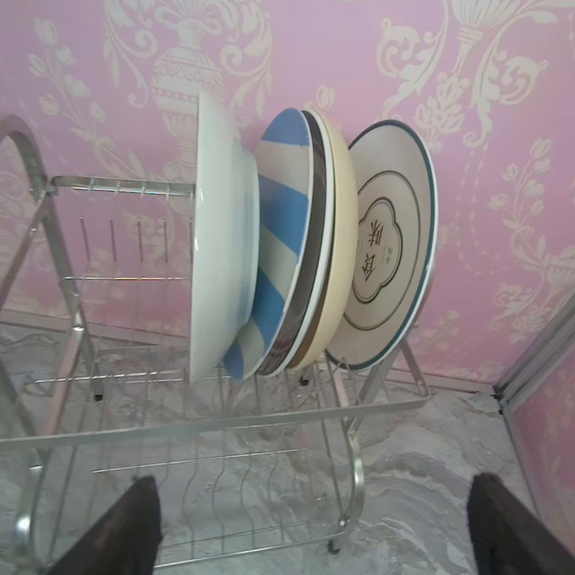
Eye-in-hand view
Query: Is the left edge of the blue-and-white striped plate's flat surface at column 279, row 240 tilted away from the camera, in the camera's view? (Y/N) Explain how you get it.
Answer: Normal (right, down, forward): (-0.91, -0.19, -0.38)
Result: Y
